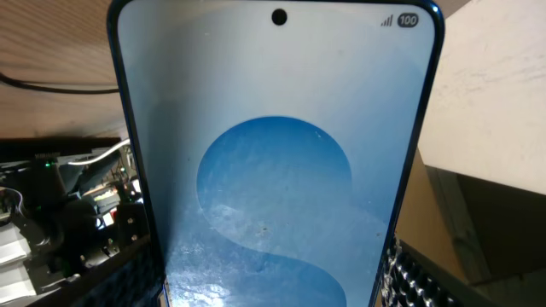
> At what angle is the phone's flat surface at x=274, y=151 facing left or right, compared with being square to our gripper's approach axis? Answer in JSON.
{"direction": "none", "degrees": 0}
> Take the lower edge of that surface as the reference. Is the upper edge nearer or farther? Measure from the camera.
Nearer
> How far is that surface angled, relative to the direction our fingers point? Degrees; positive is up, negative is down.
4
